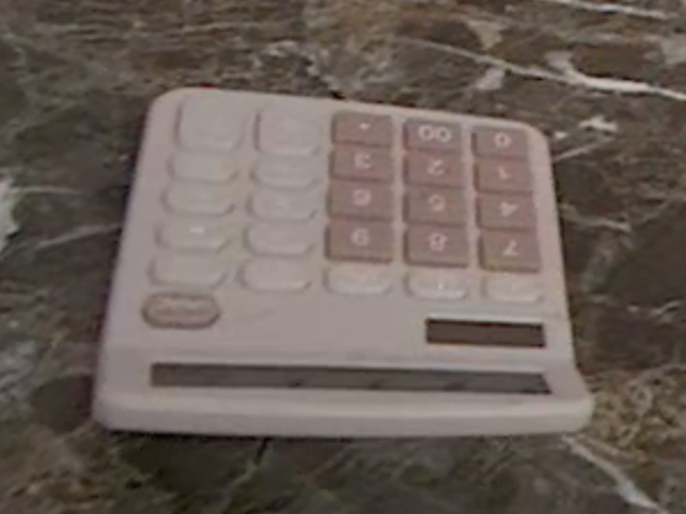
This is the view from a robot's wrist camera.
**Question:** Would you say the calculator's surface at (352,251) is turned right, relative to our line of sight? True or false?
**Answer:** True.

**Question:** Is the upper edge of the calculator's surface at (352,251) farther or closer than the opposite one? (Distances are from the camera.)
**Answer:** Farther.

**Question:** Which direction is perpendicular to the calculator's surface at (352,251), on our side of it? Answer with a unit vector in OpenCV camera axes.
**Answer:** (0.19, -0.76, -0.63)

